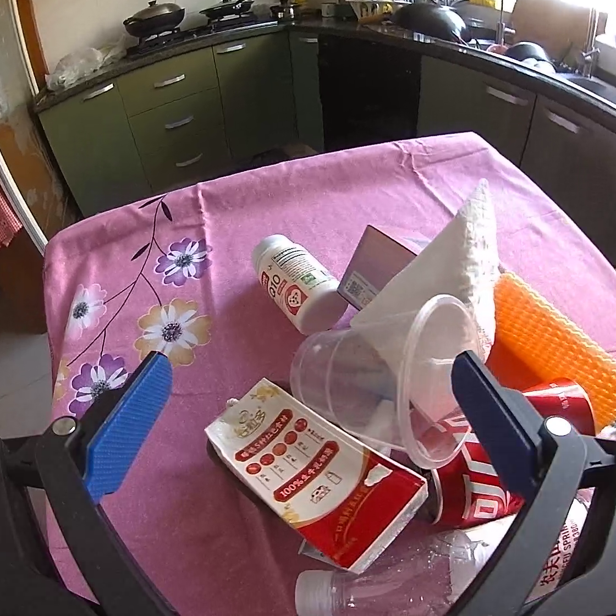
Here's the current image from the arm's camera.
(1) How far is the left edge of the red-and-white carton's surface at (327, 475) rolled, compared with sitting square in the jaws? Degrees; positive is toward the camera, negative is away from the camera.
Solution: -18
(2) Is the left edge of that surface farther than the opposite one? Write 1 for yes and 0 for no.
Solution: 1
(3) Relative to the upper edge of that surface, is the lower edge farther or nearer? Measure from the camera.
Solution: Nearer.
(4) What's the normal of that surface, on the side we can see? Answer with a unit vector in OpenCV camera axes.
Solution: (-0.30, -0.74, -0.60)
